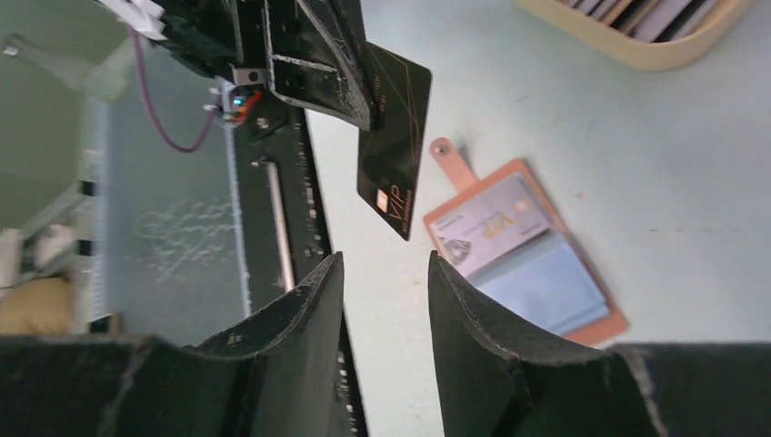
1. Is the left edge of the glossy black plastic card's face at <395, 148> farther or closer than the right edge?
farther
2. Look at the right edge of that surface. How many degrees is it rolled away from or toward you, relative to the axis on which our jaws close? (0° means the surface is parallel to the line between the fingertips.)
56 deg toward
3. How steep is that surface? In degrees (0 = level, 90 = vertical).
39 deg
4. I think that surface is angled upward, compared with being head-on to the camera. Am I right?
nope
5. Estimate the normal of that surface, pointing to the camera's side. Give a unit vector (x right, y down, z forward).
x=-0.84, y=0.25, z=-0.49
